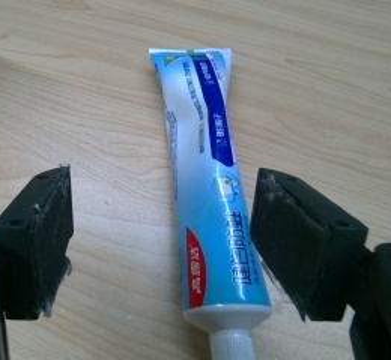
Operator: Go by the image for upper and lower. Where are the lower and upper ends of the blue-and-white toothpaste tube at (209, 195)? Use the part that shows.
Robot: (230, 358) and (188, 41)
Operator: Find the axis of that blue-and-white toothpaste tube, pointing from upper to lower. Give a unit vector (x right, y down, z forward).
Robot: (0.09, 0.84, -0.53)
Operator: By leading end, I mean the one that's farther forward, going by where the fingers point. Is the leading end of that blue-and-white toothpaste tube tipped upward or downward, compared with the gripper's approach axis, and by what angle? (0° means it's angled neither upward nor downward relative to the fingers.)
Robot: up by 39°
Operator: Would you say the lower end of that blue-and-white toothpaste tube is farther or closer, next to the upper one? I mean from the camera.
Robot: closer
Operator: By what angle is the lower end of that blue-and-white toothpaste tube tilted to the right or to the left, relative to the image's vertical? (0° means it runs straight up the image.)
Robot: right by 7°
